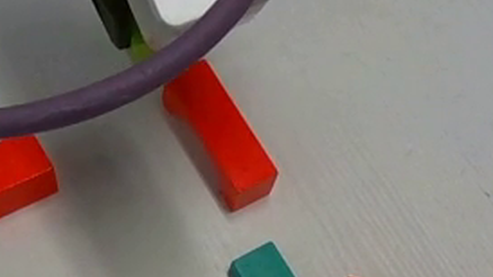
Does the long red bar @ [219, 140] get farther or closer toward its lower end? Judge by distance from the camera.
closer

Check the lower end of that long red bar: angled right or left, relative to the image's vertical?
right

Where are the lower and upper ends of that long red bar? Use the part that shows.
[257, 202] and [179, 75]

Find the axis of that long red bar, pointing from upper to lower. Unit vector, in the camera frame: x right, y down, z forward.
x=0.50, y=0.78, z=-0.38

